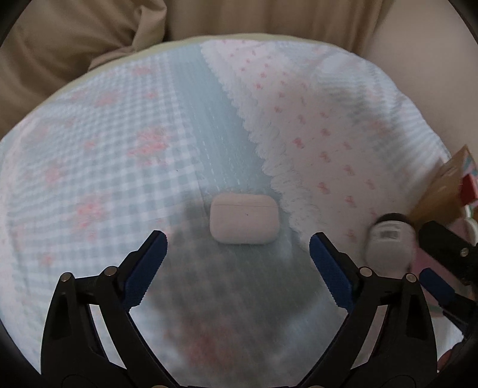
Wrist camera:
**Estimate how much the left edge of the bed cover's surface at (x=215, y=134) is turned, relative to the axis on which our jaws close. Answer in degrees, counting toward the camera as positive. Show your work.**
Normal (right, down, forward): (0.08, -0.40, -0.91)
Line between the fingertips: (1.00, 0.01, 0.01)
Result: 4

